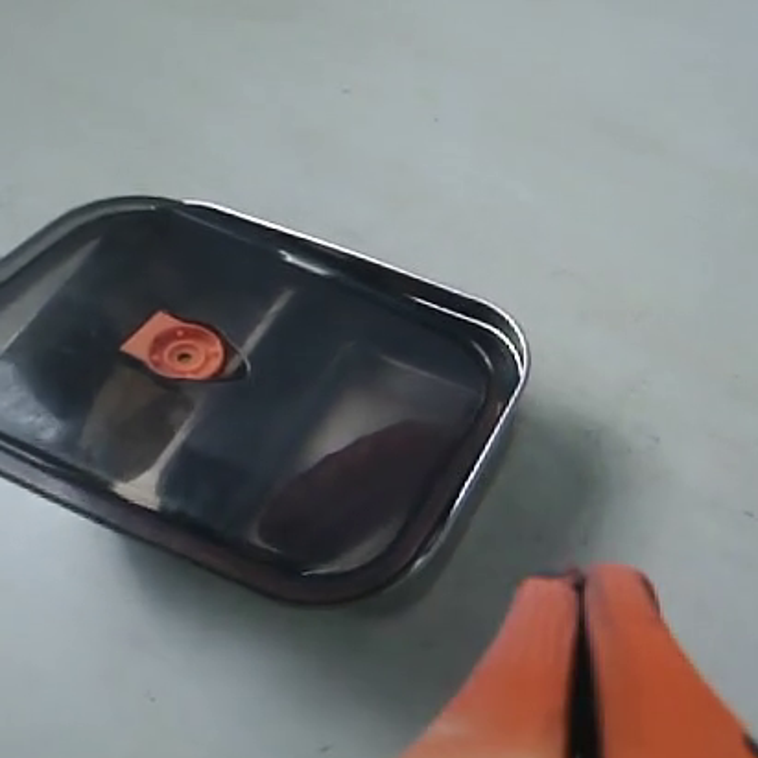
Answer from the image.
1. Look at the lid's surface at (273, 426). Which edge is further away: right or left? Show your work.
Normal (right, down, forward): (-0.12, -0.49, -0.86)
Result: The left edge.
